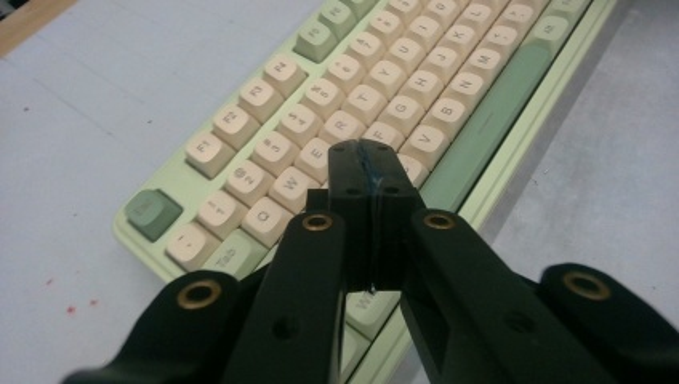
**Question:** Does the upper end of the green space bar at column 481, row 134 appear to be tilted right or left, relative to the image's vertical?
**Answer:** right

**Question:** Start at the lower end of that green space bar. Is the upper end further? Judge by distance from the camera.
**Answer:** yes

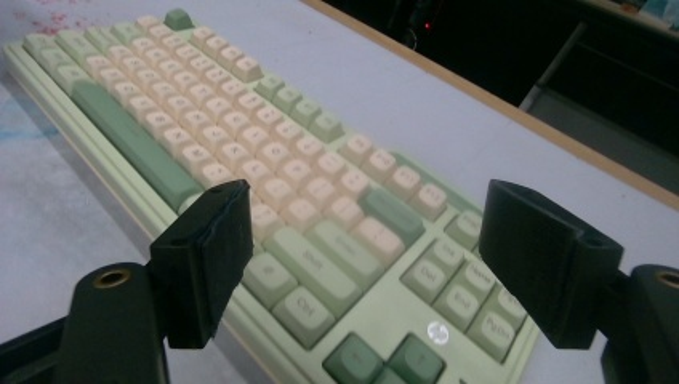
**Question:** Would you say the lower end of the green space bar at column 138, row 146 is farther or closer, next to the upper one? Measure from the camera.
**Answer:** closer

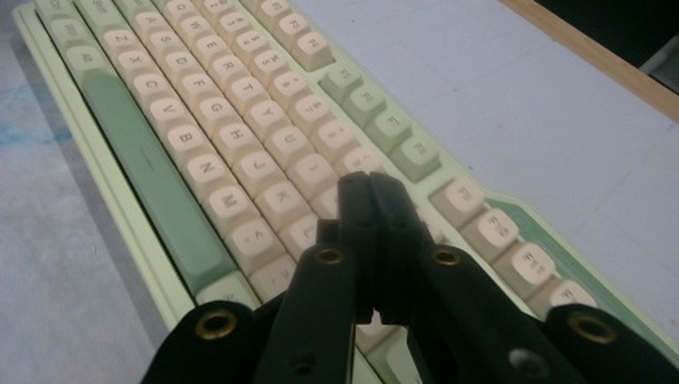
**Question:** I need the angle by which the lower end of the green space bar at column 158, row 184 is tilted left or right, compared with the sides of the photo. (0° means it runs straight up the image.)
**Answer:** right by 30°

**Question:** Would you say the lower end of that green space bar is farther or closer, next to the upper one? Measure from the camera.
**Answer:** closer

